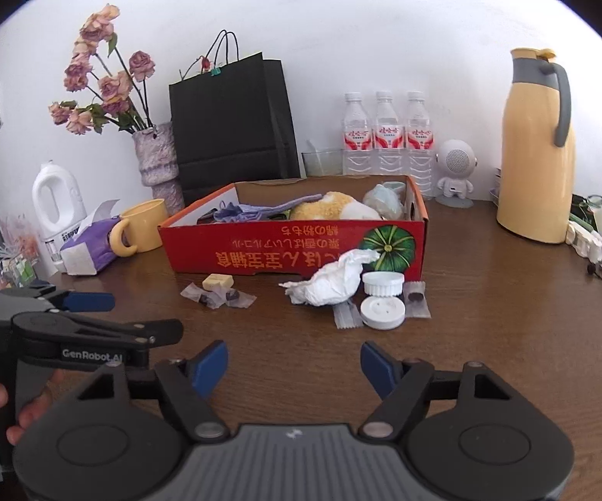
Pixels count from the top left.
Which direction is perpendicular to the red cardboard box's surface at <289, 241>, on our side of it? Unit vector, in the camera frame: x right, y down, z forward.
x=-0.26, y=0.48, z=-0.83

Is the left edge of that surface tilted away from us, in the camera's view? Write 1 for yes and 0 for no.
1

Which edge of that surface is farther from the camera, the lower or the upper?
The lower edge

